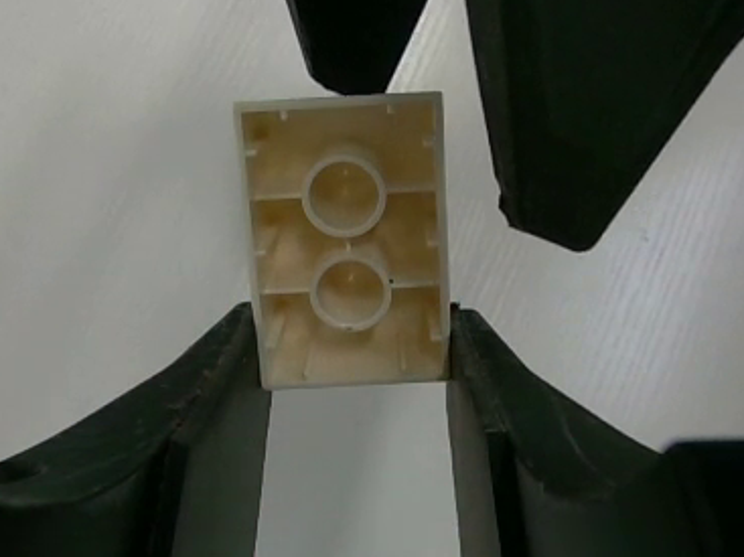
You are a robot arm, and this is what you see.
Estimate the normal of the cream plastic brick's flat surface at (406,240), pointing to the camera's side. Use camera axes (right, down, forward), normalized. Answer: x=-0.05, y=0.29, z=-0.95
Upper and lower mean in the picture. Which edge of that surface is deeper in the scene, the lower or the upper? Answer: the lower edge
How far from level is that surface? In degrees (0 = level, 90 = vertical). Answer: 25 degrees
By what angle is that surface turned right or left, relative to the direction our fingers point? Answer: left by 2 degrees
